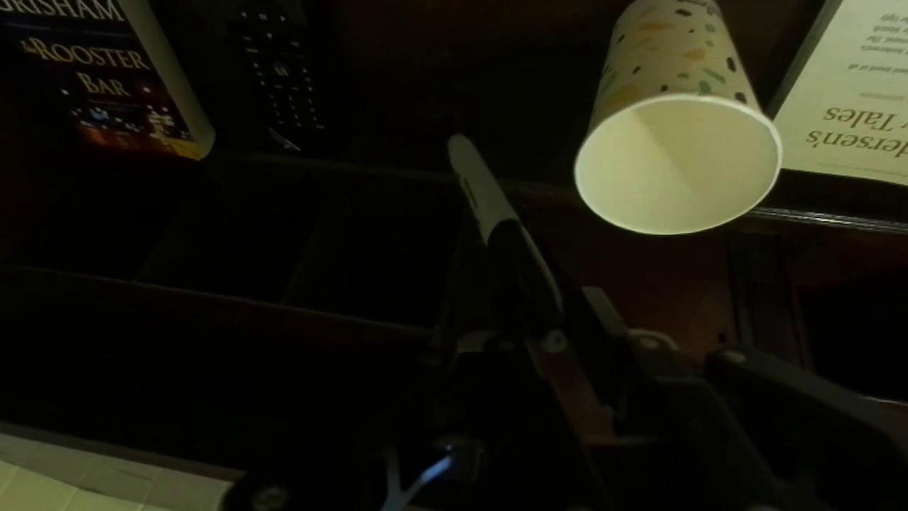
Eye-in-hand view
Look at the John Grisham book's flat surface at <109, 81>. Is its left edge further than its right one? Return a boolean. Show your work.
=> Normal (right, down, forward): (-0.17, 0.79, -0.59)
Result: True
